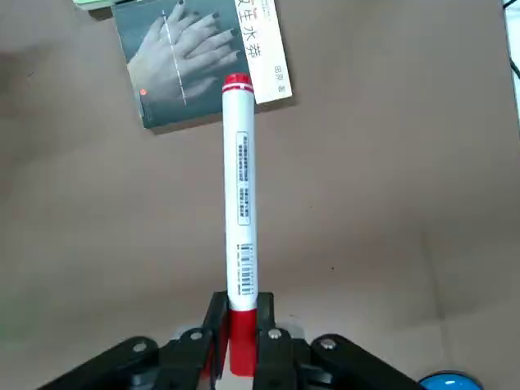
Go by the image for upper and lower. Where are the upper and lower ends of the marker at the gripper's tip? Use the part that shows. (237, 73) and (244, 376)
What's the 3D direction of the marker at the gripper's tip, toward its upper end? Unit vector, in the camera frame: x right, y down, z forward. x=-0.03, y=-1.00, z=0.07
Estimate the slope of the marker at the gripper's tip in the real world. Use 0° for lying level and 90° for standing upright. 14 degrees.
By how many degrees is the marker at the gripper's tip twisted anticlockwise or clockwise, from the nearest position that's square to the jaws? Anticlockwise by 1 degree.
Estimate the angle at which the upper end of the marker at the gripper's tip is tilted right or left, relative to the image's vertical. Left by 1 degree.
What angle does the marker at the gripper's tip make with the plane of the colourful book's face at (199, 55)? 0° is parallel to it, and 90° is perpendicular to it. 12 degrees.
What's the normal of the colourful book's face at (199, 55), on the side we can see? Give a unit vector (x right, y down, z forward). x=-0.05, y=0.15, z=-0.99
